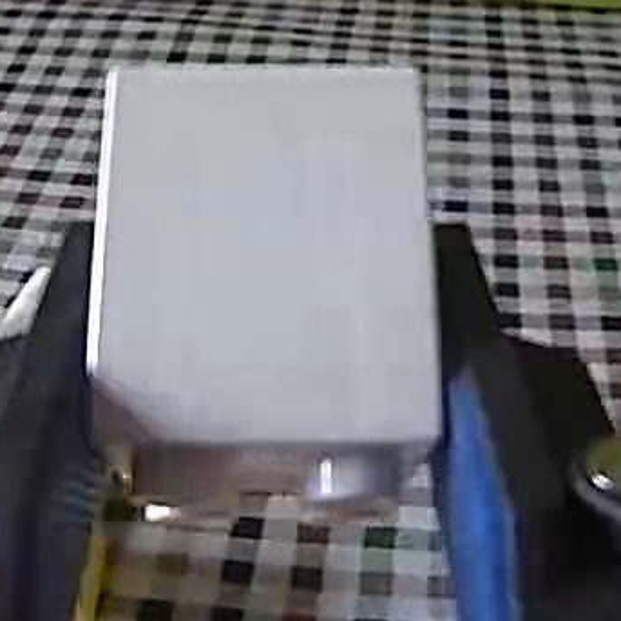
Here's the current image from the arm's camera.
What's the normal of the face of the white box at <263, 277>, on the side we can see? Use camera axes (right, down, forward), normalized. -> (0.03, -0.26, -0.97)
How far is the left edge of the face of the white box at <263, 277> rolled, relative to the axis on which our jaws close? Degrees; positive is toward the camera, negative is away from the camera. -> -1
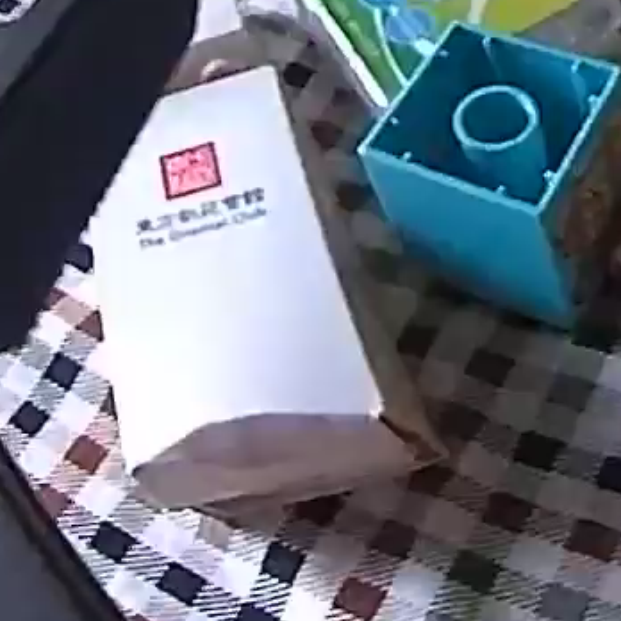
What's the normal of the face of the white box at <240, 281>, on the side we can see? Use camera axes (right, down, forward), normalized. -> (-0.29, -0.47, -0.84)
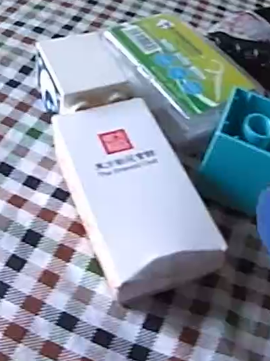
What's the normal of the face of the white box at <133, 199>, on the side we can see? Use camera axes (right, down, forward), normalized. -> (0.13, -0.56, -0.82)
